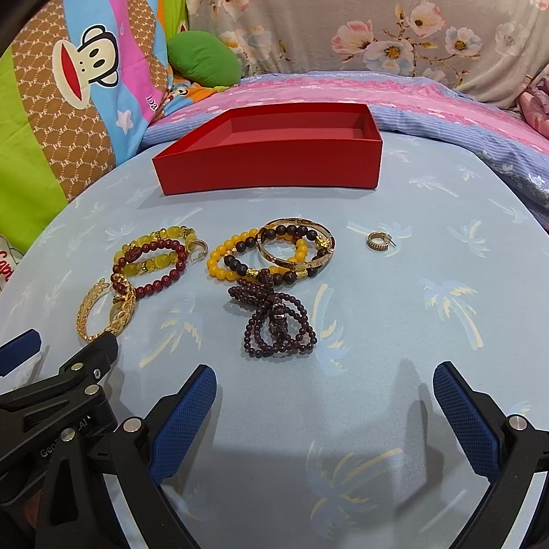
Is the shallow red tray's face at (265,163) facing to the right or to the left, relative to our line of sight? to the left
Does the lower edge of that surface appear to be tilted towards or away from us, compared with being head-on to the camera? away from us
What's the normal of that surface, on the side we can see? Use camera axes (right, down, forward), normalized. x=-0.19, y=0.73, z=-0.66
